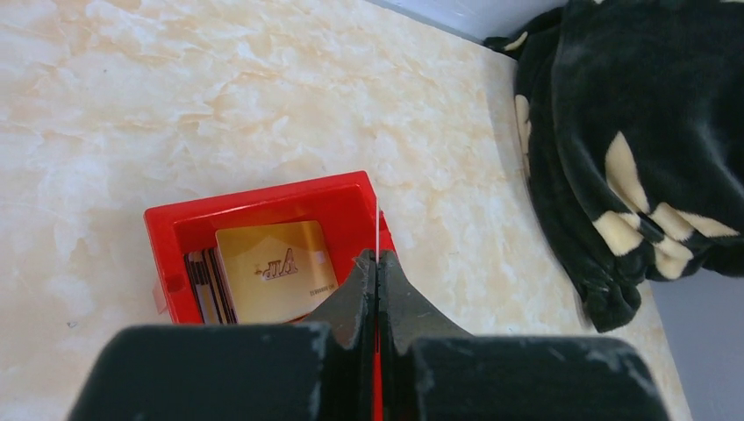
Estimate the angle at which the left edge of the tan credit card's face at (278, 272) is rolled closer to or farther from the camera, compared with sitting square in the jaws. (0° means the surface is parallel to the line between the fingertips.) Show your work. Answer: Normal (right, down, forward): [0.77, -0.25, -0.58]
Line between the fingertips: [1.00, 0.00, -0.02]
Result: 51° closer.
